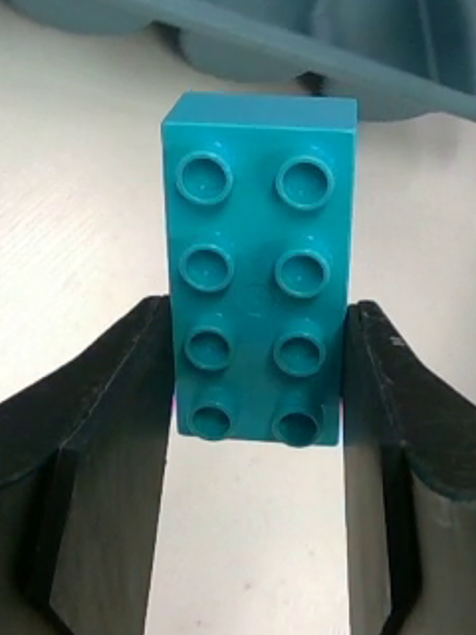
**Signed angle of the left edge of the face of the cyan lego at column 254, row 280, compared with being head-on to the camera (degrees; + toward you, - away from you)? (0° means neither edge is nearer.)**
-6

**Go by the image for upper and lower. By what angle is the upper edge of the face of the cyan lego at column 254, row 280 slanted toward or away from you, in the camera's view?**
toward by 28°

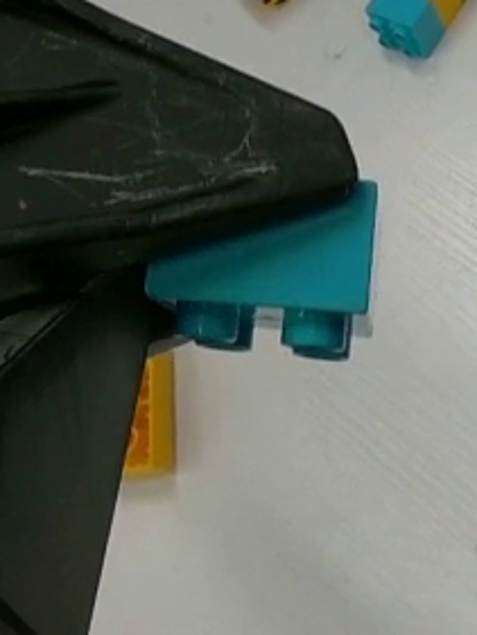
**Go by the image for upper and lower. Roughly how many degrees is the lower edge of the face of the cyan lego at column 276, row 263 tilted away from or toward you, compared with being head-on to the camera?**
toward by 8°

